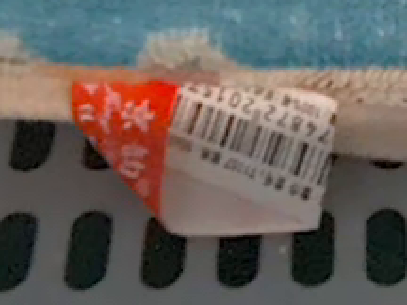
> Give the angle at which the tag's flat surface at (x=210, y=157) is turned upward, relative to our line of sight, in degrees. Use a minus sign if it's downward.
-34
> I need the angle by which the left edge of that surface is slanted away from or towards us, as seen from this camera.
away by 6 degrees
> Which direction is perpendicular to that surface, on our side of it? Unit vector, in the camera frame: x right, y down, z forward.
[-0.09, 0.56, -0.82]
